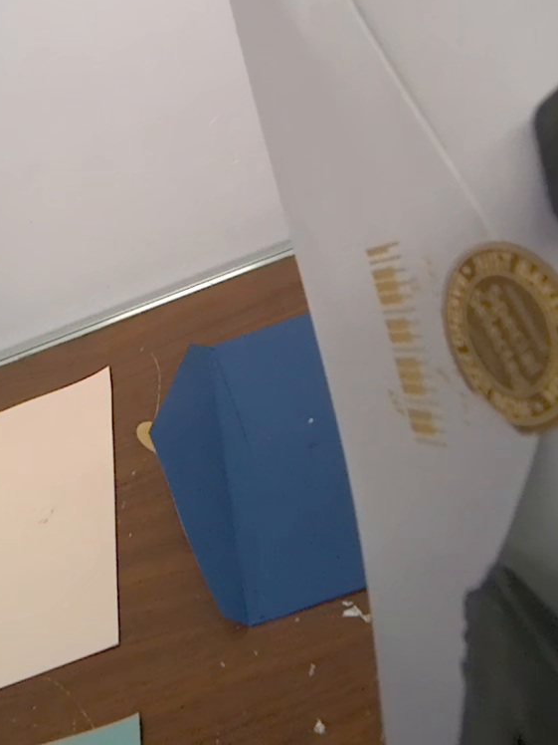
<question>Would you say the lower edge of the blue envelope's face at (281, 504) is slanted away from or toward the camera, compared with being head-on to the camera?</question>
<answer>toward</answer>
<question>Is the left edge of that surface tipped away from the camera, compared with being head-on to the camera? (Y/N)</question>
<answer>Y</answer>
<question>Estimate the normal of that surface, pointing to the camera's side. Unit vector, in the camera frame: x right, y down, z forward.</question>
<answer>(-0.23, -0.69, -0.69)</answer>
